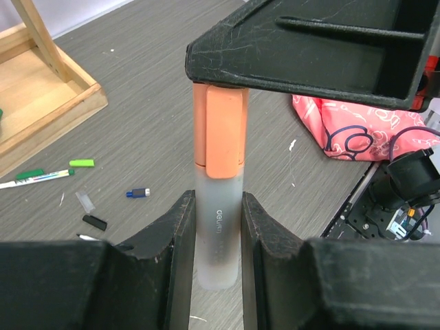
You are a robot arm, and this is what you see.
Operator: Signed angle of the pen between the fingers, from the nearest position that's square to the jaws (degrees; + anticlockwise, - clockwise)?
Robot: -2
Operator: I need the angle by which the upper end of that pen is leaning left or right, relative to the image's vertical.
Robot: right by 3 degrees
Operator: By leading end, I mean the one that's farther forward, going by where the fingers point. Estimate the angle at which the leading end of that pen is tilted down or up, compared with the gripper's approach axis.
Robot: up by 64 degrees
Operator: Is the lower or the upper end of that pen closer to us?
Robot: upper
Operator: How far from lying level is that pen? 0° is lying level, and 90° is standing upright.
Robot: 50 degrees
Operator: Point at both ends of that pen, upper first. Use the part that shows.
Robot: (225, 84) and (214, 289)
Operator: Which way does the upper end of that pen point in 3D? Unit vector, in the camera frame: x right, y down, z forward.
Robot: [0.04, -0.91, -0.42]
